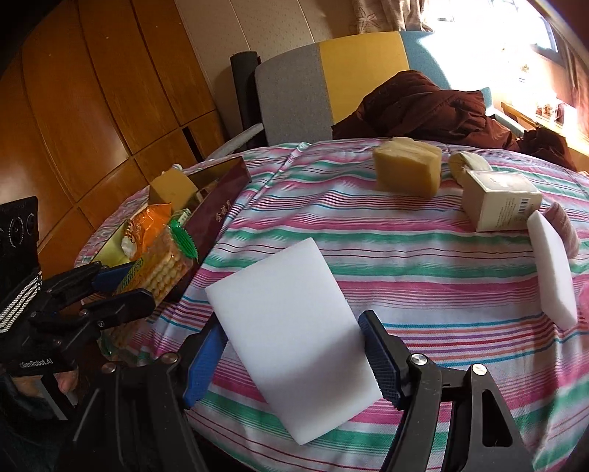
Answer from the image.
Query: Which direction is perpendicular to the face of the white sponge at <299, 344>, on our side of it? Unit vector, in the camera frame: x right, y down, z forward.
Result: (0.08, -0.32, -0.94)
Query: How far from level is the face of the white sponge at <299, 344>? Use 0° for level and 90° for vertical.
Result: 38°
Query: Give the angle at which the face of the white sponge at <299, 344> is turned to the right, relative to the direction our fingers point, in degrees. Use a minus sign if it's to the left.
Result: 5
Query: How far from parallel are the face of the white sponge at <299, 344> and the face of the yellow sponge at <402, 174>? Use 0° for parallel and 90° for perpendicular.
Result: 77°
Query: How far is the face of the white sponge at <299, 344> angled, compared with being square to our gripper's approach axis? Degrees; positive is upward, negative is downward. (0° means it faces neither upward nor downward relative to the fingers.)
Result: 29
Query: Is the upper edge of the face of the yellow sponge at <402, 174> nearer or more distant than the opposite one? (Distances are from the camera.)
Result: nearer
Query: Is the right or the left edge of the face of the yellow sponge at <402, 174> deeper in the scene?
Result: the left edge
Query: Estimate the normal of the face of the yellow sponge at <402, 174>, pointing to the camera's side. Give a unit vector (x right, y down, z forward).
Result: (-0.52, 0.68, -0.52)
